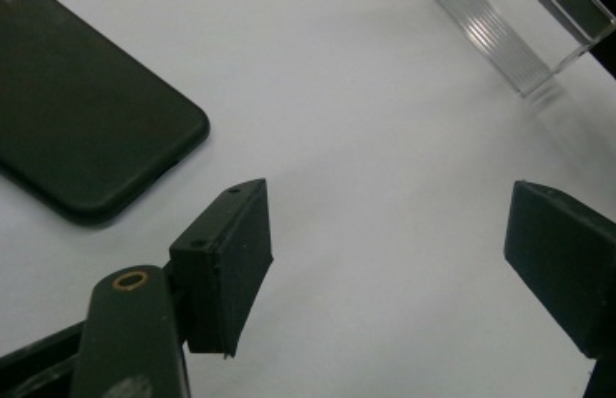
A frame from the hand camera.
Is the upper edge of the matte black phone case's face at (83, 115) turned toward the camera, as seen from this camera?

No

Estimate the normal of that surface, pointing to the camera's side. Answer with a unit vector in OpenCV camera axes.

x=0.32, y=-0.43, z=-0.84

